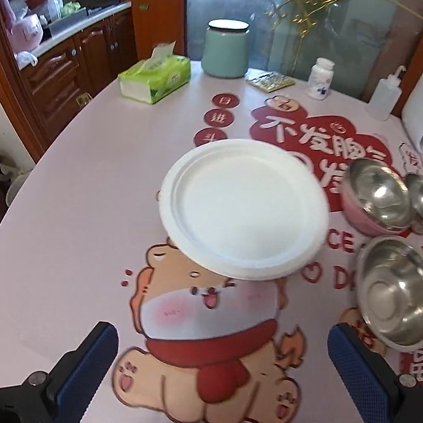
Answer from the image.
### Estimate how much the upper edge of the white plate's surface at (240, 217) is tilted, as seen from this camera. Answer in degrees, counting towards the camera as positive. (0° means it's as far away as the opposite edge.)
-33

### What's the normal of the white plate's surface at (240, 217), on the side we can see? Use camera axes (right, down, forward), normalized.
[0.03, -0.56, -0.83]

